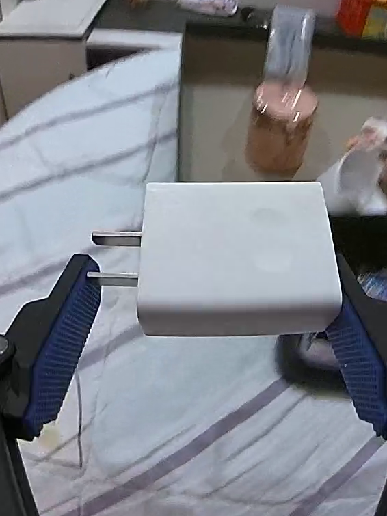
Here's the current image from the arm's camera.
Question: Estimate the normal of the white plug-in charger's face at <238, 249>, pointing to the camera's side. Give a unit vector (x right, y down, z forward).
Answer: [-0.04, -0.43, -0.90]

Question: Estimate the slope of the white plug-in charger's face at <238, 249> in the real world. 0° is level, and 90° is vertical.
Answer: 11°

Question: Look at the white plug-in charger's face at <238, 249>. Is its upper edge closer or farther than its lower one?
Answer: farther

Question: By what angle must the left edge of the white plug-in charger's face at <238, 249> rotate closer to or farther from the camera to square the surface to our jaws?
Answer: turn it closer to the camera by 2°

